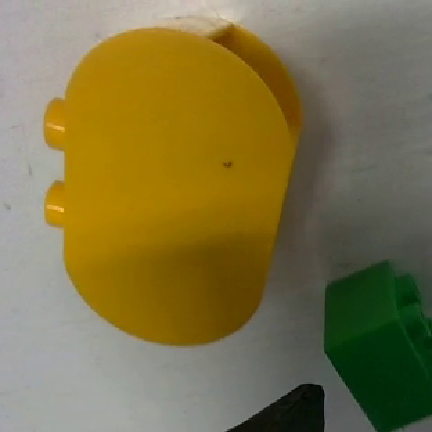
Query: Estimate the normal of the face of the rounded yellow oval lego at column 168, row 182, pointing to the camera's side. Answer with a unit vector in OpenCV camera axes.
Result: (-0.21, 0.36, -0.91)
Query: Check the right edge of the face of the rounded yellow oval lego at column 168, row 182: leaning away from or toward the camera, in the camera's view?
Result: toward
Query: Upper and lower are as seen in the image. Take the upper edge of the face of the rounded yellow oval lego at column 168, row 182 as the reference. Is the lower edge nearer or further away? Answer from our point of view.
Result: further away
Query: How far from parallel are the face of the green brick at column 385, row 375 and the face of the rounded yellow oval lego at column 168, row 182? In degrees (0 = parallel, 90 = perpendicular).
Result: 1 degree
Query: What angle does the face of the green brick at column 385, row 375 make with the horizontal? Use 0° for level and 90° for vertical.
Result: 2 degrees
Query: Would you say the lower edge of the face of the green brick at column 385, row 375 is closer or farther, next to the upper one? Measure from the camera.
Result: farther
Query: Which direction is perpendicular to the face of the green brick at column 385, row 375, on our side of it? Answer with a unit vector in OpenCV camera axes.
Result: (-0.20, 0.34, -0.92)
